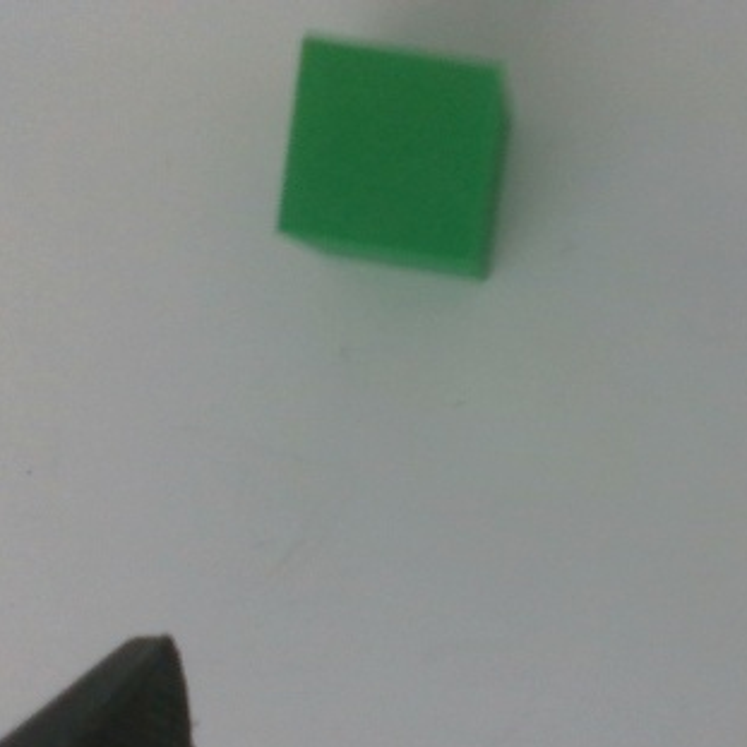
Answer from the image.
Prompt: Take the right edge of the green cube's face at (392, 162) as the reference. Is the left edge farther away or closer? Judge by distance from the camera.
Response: Farther away

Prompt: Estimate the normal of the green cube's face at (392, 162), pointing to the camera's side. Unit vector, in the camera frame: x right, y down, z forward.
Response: [-0.19, -0.04, -0.98]

